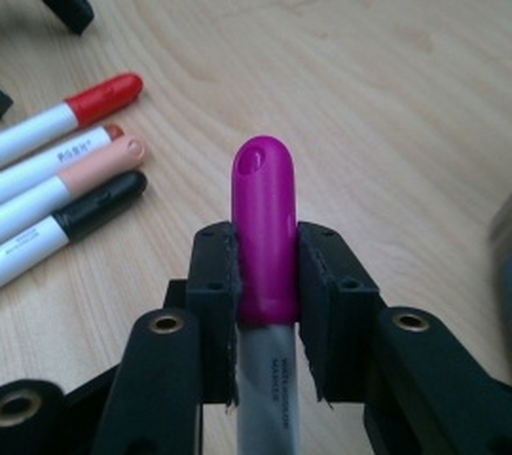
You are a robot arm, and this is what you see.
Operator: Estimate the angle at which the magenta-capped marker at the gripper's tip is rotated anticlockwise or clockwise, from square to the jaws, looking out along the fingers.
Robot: Anticlockwise by 1°
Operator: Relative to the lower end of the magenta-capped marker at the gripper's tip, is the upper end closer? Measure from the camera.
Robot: No
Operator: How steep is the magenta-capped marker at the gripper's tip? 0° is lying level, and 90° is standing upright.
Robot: 17°
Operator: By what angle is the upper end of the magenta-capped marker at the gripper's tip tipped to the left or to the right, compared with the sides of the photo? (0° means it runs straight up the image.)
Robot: Left by 2°
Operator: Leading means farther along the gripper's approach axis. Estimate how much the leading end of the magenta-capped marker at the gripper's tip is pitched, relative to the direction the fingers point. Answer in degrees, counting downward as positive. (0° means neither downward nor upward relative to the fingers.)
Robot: -55
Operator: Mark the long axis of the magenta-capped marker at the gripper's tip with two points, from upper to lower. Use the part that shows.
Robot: <262, 137> and <269, 323>
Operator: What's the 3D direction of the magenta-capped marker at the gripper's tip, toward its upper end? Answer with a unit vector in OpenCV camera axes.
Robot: (-0.03, -0.96, 0.29)
